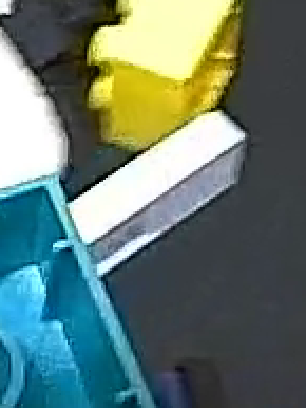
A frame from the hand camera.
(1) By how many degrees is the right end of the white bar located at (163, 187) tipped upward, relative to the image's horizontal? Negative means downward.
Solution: 33
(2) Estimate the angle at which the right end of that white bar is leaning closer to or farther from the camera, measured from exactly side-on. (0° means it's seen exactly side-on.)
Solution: farther by 22°
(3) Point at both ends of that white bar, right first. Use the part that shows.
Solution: (246, 134) and (81, 240)
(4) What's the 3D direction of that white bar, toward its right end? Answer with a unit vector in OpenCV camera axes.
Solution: (0.78, -0.50, 0.37)
